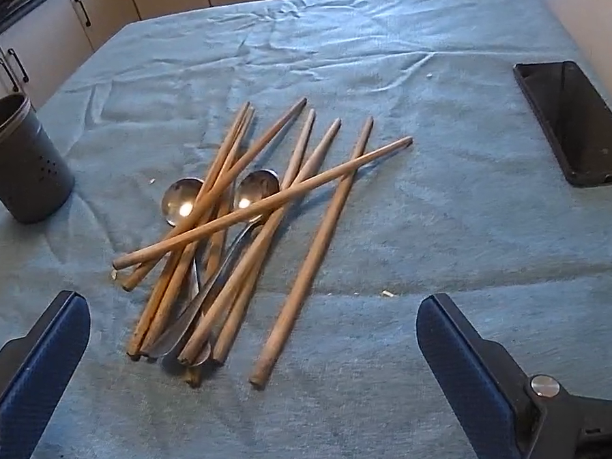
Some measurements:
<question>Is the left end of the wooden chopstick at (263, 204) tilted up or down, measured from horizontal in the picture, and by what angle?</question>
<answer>24° down.</answer>
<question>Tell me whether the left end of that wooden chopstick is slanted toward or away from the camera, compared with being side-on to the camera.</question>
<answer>Toward the camera.</answer>
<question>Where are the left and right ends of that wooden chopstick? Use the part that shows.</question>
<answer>(114, 268) and (412, 138)</answer>
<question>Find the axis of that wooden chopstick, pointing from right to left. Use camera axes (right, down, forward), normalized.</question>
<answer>x=-0.85, y=0.41, z=-0.33</answer>
